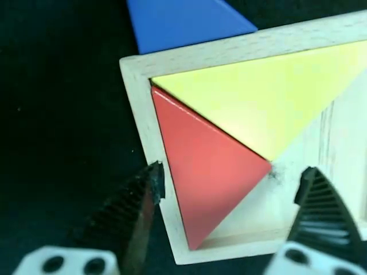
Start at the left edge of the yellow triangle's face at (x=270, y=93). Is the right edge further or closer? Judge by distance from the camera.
further
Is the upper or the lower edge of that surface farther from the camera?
the lower edge
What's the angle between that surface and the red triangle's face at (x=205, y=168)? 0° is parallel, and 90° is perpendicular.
2 deg
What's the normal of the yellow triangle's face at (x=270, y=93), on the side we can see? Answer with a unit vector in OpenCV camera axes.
[0.08, 0.40, -0.91]
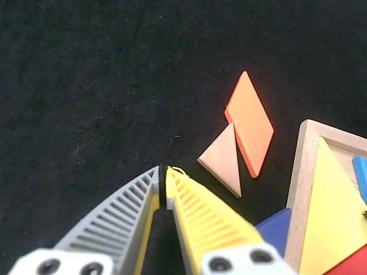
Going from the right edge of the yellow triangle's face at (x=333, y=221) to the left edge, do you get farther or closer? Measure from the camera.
closer
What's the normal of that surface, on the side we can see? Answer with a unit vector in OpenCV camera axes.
[0.16, -0.31, -0.94]
